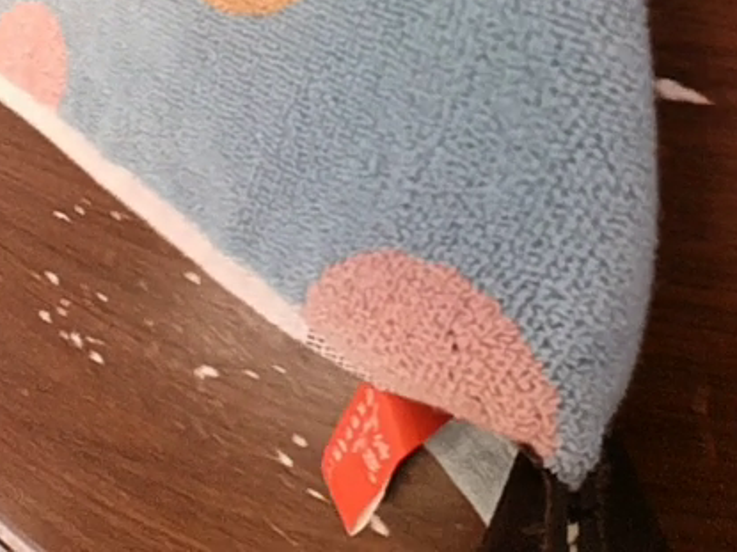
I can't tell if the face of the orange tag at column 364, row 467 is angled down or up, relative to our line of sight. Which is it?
Down
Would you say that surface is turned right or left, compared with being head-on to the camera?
Left
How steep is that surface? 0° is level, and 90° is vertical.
23°
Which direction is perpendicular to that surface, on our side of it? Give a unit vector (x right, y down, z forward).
[-0.75, 0.14, -0.65]
